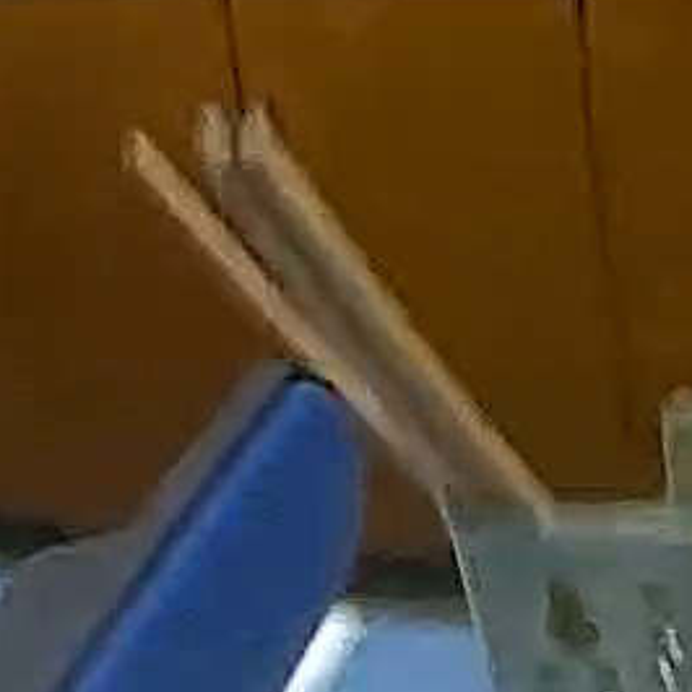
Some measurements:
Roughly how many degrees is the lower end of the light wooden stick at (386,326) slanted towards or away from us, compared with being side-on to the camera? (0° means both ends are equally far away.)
34° away
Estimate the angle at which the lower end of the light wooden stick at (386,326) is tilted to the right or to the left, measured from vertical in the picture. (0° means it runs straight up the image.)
37° right
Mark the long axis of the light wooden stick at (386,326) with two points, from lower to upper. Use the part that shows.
(544,525) and (237,120)
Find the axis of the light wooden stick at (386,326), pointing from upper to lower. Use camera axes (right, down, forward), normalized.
[0.52, 0.66, 0.55]
